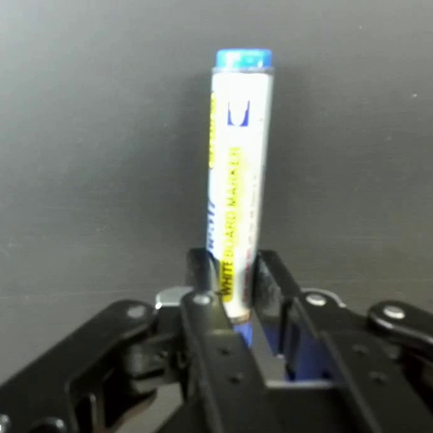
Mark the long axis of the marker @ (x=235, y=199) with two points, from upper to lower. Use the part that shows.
(x=239, y=48) and (x=232, y=342)
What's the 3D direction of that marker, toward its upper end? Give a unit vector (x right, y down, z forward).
[0.00, -0.94, -0.34]
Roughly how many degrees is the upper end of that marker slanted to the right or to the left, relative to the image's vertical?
1 degree right.
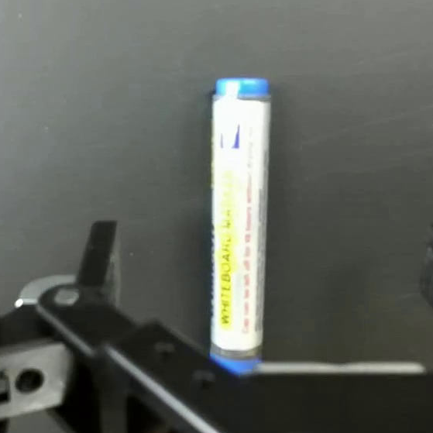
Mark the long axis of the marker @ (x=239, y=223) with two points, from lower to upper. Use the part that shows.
(x=238, y=373) and (x=240, y=78)
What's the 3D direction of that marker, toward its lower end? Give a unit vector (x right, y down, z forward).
[0.00, 0.97, 0.25]
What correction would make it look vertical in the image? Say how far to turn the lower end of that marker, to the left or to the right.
0 degrees.
